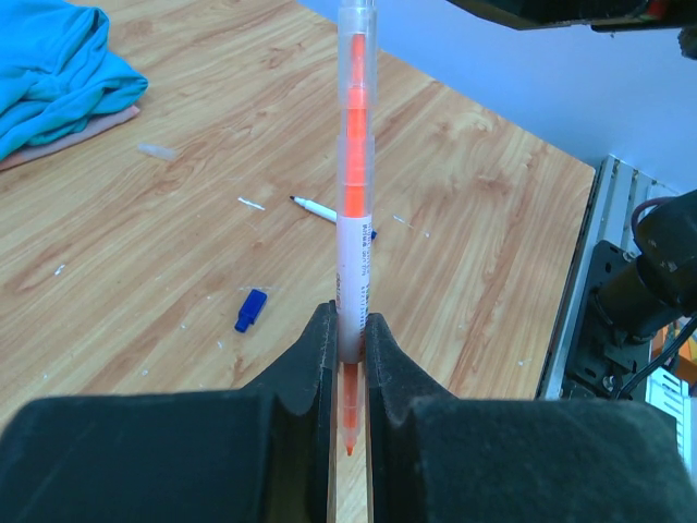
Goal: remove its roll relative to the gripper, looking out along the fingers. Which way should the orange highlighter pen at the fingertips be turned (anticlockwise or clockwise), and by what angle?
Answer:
0 deg
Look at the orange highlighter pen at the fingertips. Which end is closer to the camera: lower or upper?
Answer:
the upper end
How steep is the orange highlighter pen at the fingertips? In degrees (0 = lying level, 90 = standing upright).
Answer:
56 deg
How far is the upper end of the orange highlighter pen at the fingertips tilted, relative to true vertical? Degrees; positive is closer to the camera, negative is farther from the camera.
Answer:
-27
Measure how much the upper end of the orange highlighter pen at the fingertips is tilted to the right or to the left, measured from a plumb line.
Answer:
24 deg to the left
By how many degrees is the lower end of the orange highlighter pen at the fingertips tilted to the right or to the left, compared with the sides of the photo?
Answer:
1 deg to the left
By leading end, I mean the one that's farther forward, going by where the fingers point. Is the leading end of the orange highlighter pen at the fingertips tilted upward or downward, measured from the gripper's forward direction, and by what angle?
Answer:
62 deg upward
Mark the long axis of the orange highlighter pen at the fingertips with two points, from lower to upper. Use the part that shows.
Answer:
<349, 454> and <359, 0>
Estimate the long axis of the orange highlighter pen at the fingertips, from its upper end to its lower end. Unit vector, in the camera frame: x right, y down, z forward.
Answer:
x=-0.02, y=0.93, z=0.36
